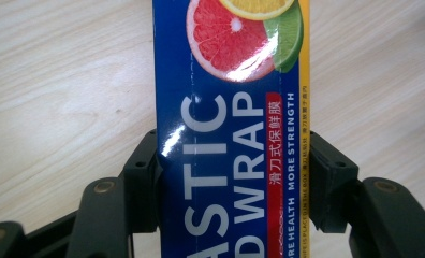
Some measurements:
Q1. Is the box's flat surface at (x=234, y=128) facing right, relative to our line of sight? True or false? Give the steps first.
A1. Normal (right, down, forward): (0.07, 0.01, -1.00)
Result: true

